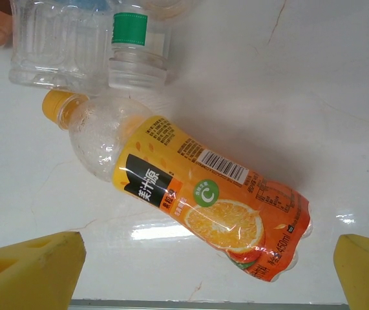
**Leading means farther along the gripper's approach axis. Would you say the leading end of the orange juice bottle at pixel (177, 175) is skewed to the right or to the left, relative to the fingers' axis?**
to the left

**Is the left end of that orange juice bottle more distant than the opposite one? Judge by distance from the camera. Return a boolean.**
true

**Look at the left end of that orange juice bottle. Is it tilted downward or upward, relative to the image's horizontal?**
upward

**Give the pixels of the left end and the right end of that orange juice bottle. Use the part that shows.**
(47, 94) and (300, 251)

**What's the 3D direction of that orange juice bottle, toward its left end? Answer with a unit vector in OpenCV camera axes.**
[-0.84, -0.50, 0.22]

